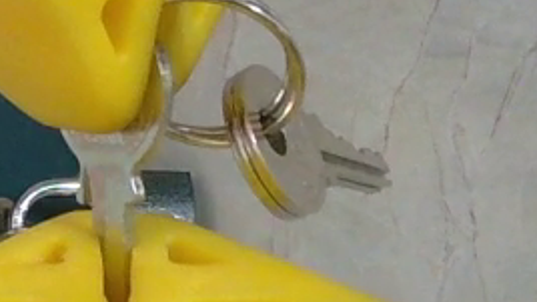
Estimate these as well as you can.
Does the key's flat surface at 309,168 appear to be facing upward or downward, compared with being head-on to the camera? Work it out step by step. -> Normal (right, down, forward): (0.82, -0.17, -0.55)
Result: Upward.
